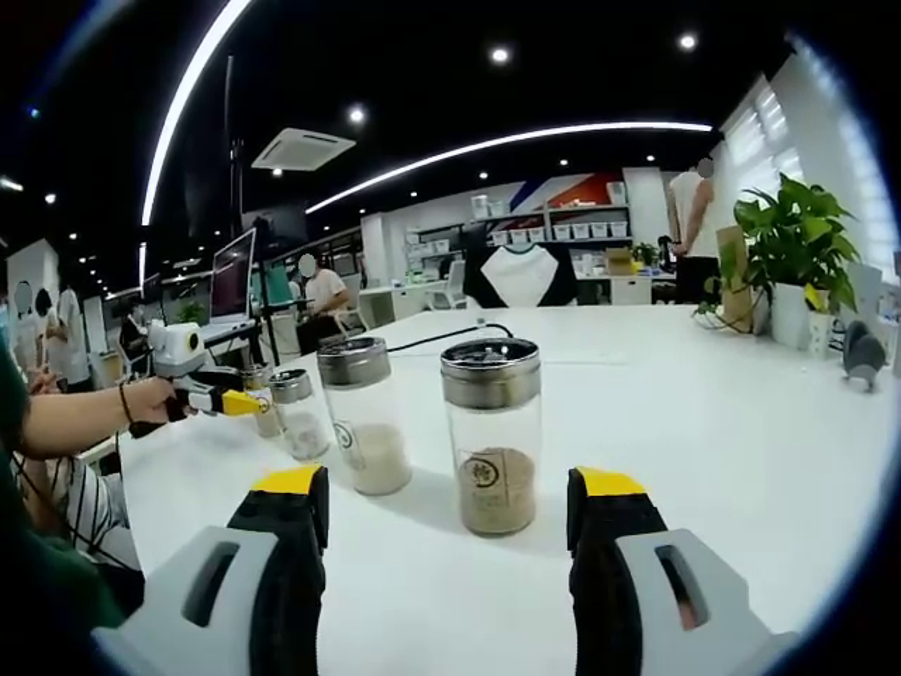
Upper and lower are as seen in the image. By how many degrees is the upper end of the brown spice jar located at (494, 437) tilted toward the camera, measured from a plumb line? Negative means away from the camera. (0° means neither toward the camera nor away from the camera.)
-2
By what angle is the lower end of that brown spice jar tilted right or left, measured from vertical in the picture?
right by 3 degrees
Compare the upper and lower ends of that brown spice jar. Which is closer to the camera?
the upper end
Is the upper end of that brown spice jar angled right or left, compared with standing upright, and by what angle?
0 degrees
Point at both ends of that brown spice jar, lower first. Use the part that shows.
(498, 536) and (487, 337)
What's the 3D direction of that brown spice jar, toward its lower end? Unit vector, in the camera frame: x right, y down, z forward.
x=0.11, y=0.98, z=0.19
